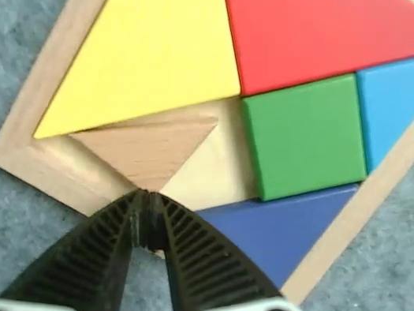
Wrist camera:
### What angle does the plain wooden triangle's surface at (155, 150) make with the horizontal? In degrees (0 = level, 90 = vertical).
4 degrees

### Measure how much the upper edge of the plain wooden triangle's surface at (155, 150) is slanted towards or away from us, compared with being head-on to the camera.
13 degrees towards us

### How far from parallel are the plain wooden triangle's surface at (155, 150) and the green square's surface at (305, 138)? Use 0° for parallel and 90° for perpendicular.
4 degrees

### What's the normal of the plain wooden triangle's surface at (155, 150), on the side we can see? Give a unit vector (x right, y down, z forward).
x=0.13, y=0.23, z=-0.96

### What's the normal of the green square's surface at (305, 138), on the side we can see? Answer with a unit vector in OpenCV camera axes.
x=0.09, y=0.30, z=-0.95

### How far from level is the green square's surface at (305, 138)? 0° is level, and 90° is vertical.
1 degree

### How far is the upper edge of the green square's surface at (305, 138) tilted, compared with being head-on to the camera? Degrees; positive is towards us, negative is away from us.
15

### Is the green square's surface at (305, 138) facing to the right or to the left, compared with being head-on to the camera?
To the right

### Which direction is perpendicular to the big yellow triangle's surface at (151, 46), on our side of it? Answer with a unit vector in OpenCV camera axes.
x=0.08, y=0.31, z=-0.95

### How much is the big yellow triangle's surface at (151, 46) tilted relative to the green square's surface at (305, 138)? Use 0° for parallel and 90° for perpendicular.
1 degree

